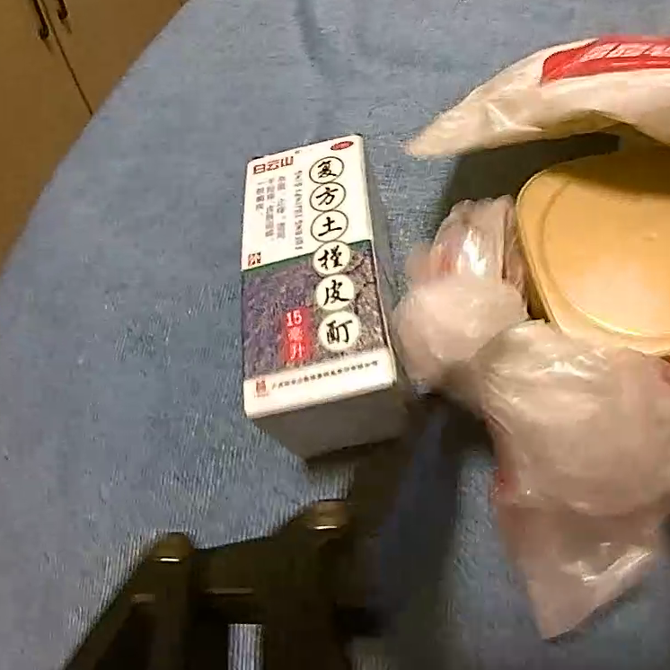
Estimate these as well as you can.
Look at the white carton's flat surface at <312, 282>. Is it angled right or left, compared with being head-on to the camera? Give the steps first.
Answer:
Normal (right, down, forward): x=-0.28, y=-0.45, z=-0.85
Result: Left
